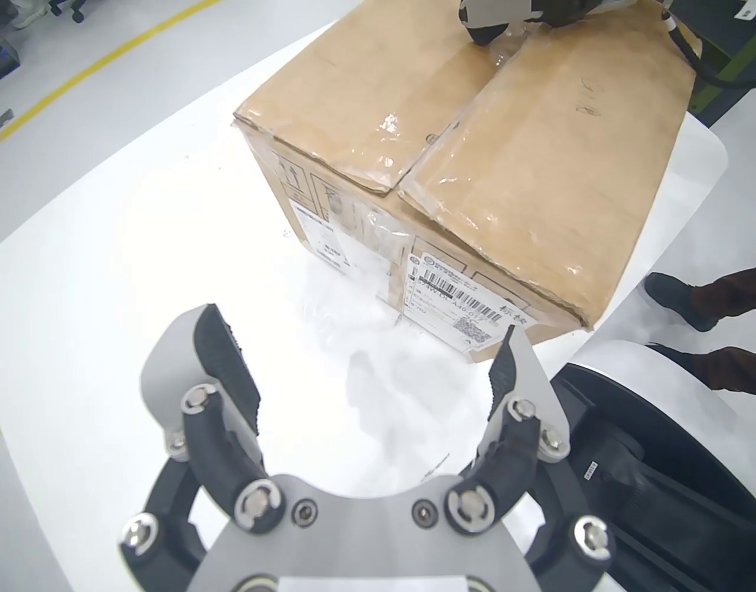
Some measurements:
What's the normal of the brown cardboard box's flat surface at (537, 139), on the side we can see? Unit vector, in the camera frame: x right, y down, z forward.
[-0.02, -0.34, -0.94]

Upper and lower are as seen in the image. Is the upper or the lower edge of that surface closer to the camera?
lower

